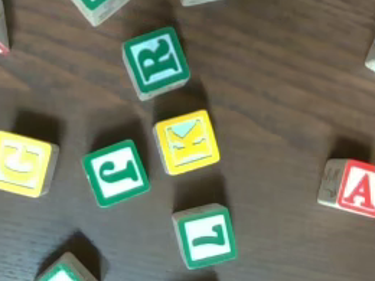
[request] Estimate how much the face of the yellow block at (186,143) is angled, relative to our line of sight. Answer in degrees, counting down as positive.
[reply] -1
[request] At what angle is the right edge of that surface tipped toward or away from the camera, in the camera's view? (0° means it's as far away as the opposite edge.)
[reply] away by 7°
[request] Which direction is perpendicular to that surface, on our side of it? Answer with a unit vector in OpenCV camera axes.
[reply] [0.13, -0.03, -0.99]
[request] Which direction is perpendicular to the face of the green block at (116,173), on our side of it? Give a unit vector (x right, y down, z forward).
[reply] [0.11, -0.03, -0.99]
